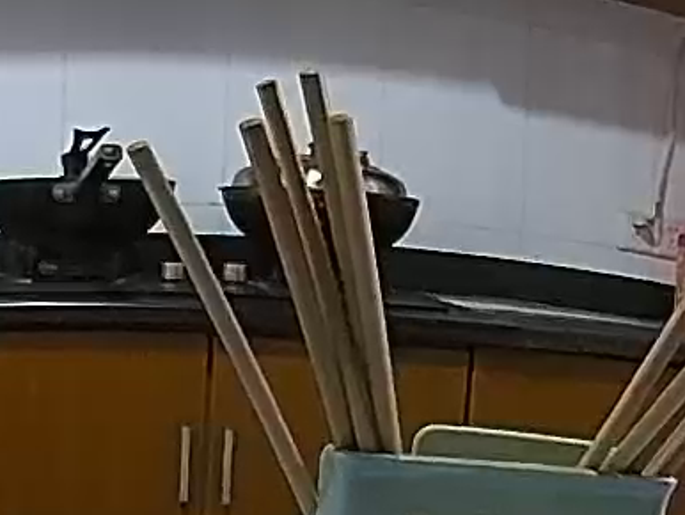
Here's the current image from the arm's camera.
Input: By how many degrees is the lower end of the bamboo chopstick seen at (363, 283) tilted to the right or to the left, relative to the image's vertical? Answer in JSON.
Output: {"direction": "right", "degrees": 10}
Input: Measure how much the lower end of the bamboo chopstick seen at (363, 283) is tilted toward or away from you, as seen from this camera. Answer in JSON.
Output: {"direction": "away", "degrees": 24}
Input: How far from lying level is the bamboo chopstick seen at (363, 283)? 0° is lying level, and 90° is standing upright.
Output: 64 degrees
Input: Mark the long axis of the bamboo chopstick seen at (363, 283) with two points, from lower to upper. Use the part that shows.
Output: (392, 454) and (329, 114)
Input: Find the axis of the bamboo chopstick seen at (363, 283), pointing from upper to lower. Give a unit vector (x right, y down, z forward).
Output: (0.16, 0.92, 0.37)
